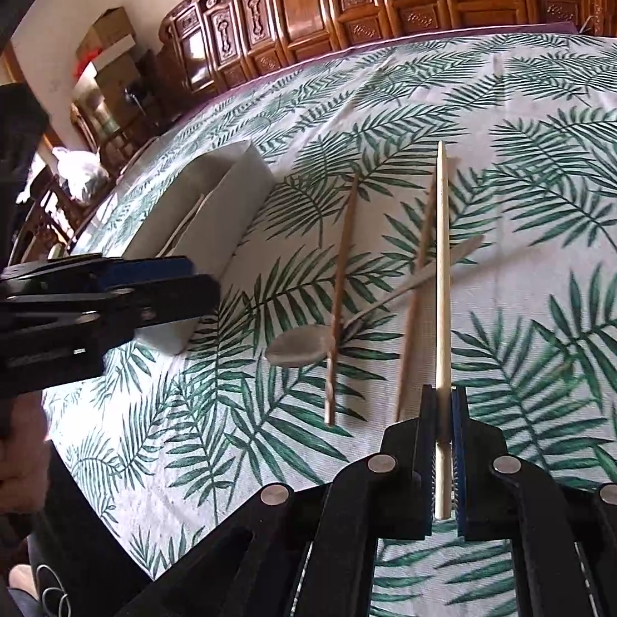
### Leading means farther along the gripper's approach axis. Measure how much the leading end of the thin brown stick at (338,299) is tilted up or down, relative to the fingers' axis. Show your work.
Ends: upper (356,174); lower (329,425)
Axis, lower to upper (right, down, forward): [0.13, -0.83, 0.55]
Fingers: [0.37, -0.24, 0.90]
Result: Up by 42 degrees

